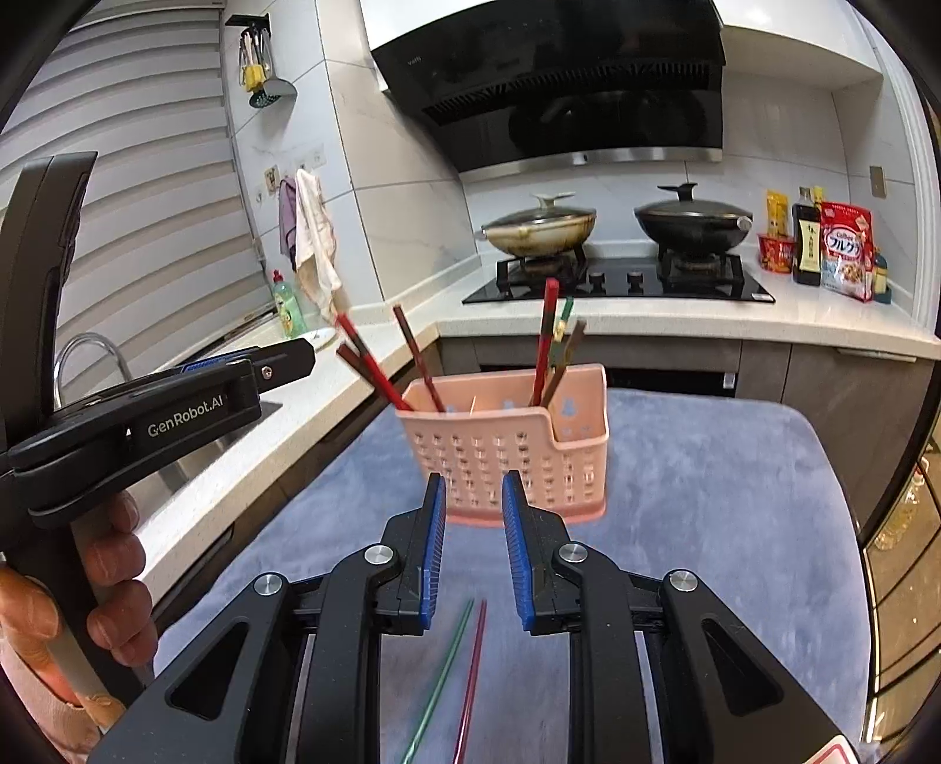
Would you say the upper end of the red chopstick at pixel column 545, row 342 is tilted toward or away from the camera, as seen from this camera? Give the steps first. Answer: Ends: upper column 553, row 278; lower column 535, row 407
Axis, lower to upper (right, down, forward): [0.00, -0.76, -0.64]
Result: toward
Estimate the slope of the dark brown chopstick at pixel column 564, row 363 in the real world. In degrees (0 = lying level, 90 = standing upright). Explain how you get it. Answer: Ends: upper column 584, row 319; lower column 543, row 406
Axis, lower to upper (right, down, forward): [0.25, -0.78, -0.58]
Up: [-0.20, -0.86, -0.47]
Result: 63°
